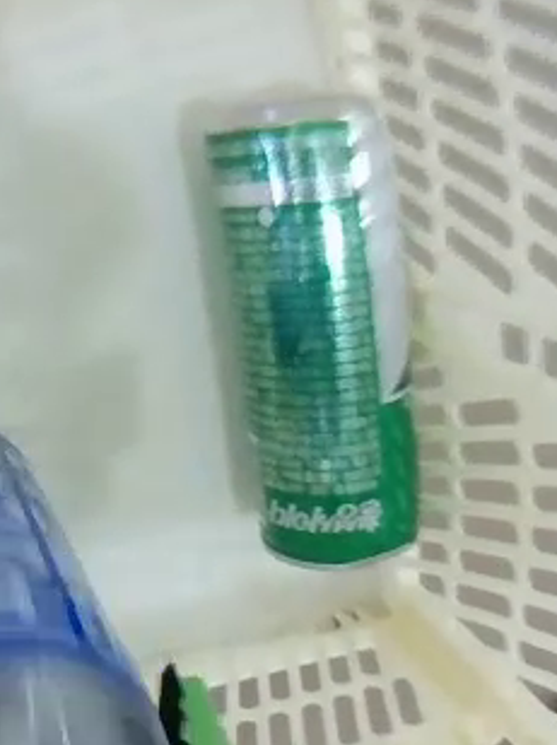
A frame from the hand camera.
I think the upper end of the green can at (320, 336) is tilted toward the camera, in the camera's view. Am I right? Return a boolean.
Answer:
true
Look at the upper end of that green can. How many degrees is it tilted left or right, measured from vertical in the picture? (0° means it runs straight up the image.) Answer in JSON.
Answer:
{"direction": "left", "degrees": 7}
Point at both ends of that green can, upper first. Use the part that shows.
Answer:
(282, 111) and (341, 564)
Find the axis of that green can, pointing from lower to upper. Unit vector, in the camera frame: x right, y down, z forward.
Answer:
x=-0.12, y=-0.96, z=-0.25
